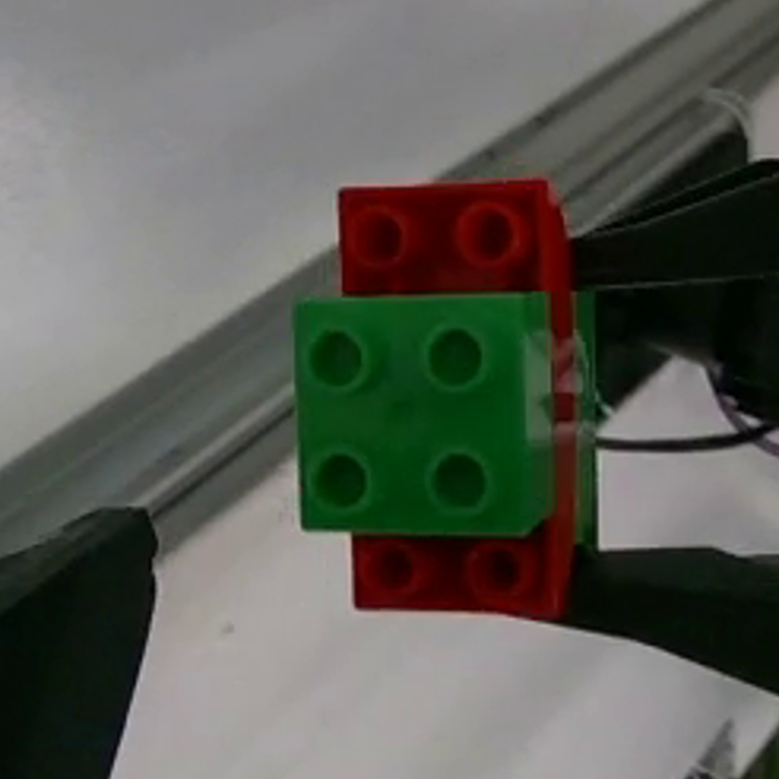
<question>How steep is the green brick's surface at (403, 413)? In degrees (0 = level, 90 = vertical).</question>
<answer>67°</answer>
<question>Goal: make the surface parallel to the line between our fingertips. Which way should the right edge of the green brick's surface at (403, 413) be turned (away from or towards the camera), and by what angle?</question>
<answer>Turn it 11° away from the camera</answer>
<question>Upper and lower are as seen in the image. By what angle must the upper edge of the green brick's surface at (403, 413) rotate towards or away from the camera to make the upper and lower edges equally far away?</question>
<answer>Turn it 6° away from the camera</answer>
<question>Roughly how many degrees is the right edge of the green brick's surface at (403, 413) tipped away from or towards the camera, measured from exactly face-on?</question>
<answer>18° towards</answer>
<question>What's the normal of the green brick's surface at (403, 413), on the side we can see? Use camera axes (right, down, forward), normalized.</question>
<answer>[-0.31, 0.08, -0.95]</answer>
